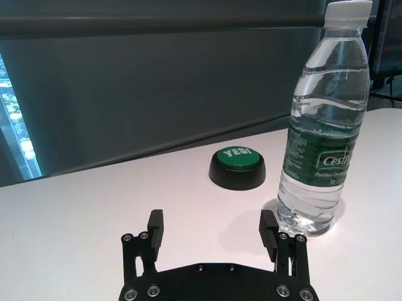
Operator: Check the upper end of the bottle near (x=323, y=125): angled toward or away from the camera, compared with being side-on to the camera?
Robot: toward the camera
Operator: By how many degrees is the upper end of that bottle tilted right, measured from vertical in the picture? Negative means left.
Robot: 13
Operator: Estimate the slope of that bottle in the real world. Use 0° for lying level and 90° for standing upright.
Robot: 86 degrees
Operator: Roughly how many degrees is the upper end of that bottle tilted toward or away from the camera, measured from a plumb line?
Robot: away from the camera by 4 degrees
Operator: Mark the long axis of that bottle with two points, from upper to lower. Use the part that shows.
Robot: (x=351, y=0) and (x=299, y=233)
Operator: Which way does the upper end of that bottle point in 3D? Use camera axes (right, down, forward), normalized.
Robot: (0.02, -0.92, -0.38)
